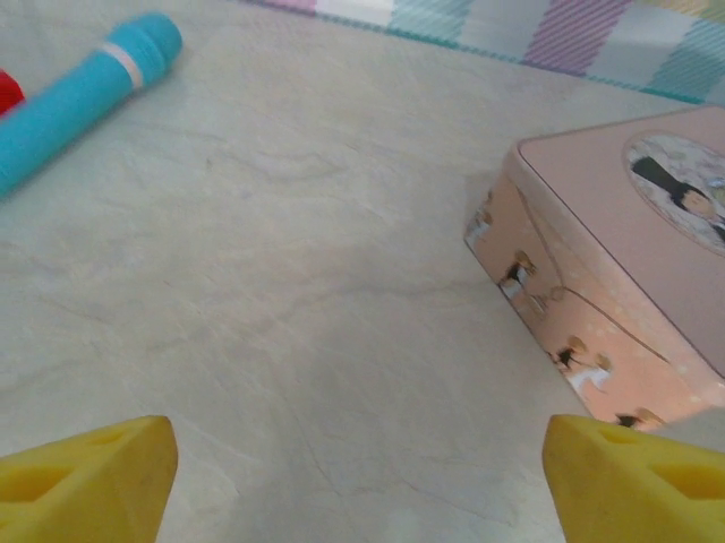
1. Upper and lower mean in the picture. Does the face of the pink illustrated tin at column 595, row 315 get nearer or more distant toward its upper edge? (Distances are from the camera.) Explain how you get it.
Normal (right, down, forward): [-0.88, 0.27, -0.40]
Result: nearer
